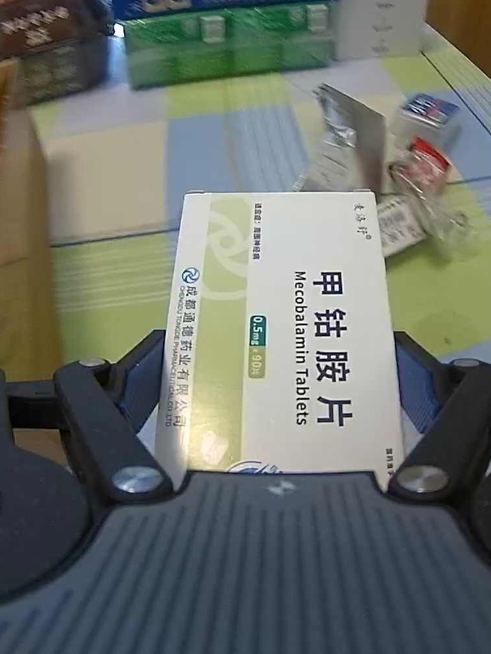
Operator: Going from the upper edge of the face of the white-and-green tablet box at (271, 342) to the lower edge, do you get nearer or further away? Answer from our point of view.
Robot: nearer
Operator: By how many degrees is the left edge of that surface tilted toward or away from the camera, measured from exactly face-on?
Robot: 2° away
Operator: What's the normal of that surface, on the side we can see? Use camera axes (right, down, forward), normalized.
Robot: x=-0.08, y=-0.41, z=-0.91
